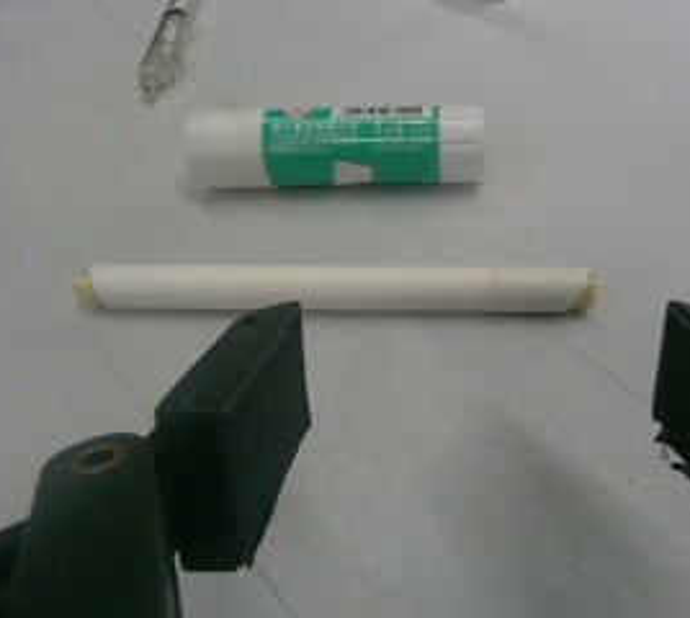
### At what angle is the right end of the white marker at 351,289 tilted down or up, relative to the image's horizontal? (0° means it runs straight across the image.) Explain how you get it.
Ends: right 596,291; left 76,286
Result: 1° down.

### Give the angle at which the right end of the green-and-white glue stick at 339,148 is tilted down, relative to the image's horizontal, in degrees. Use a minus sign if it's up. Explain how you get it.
Ends: right 483,142; left 185,156
Result: -3

